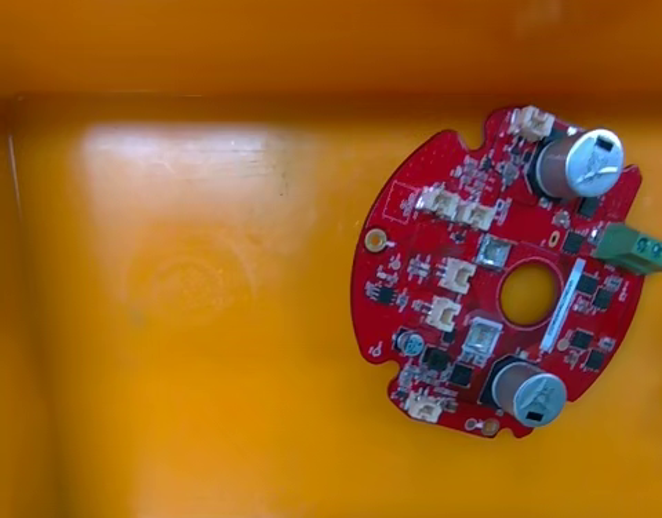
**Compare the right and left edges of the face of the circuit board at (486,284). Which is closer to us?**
the left edge

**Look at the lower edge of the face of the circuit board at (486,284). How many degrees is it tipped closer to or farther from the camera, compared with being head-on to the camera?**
farther from the camera by 8°

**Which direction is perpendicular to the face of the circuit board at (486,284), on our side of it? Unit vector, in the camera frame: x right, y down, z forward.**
(0.18, 0.06, -0.98)

